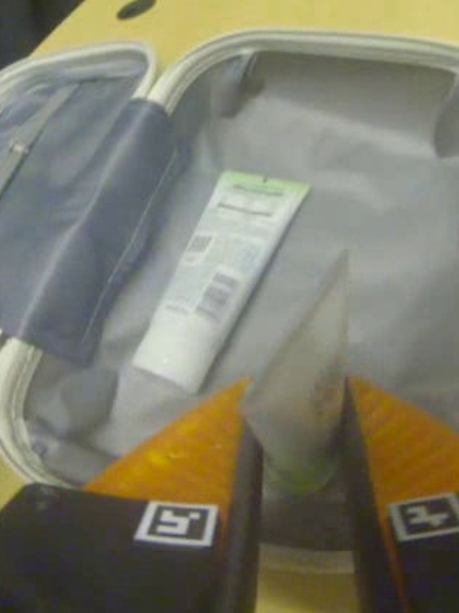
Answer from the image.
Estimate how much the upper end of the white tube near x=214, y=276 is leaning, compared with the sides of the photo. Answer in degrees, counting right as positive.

26

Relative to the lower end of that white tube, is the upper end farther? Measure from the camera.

yes

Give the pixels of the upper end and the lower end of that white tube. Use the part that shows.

x=267, y=168 and x=163, y=384

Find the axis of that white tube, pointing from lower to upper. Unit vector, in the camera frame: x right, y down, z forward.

(0.35, -0.89, 0.28)

